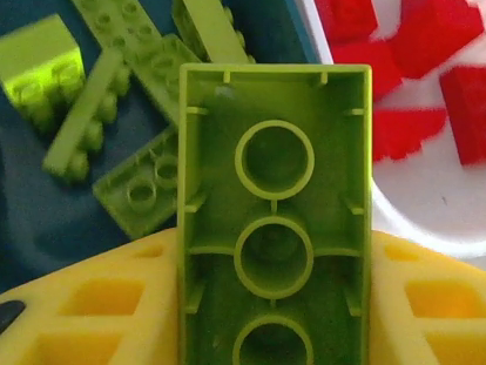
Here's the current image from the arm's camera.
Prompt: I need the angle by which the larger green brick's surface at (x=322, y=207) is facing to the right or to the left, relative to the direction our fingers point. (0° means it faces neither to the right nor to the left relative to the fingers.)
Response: 3° to the left

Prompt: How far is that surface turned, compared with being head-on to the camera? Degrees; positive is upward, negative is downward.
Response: -7

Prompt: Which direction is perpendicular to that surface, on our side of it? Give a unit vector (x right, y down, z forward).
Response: [-0.11, 0.07, -0.99]

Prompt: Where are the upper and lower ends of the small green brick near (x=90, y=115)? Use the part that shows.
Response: (x=122, y=53) and (x=57, y=179)

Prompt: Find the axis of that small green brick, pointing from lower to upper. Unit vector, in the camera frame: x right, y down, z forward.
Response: [0.30, -0.92, 0.27]

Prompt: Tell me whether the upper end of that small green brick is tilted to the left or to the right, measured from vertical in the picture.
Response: to the right

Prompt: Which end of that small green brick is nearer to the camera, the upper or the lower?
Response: the lower end

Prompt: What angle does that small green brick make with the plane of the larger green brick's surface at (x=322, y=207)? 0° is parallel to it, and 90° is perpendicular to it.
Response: 21°

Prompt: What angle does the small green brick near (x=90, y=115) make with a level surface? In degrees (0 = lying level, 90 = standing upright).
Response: 0°

